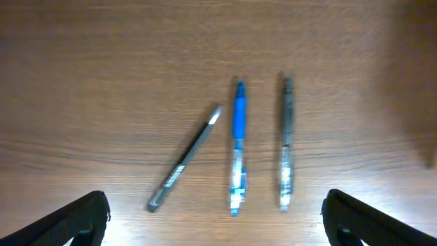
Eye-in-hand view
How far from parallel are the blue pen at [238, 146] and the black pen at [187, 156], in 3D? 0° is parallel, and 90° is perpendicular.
34 deg.

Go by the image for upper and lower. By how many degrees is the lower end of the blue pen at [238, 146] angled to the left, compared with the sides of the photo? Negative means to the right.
1

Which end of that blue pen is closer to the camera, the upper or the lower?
The upper end.

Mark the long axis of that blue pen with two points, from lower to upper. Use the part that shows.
[237, 216] and [240, 80]

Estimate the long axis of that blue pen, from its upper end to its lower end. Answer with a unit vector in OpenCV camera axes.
(0.00, 0.98, 0.20)

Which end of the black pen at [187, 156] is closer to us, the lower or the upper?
The upper end.

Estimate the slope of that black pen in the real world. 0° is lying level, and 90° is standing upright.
0 deg.

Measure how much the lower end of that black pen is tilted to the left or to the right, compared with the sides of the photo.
To the left by 34 deg.

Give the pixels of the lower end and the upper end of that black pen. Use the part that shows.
[150, 211] and [221, 106]

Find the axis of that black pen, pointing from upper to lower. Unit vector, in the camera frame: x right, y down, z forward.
(-0.56, 0.82, 0.12)

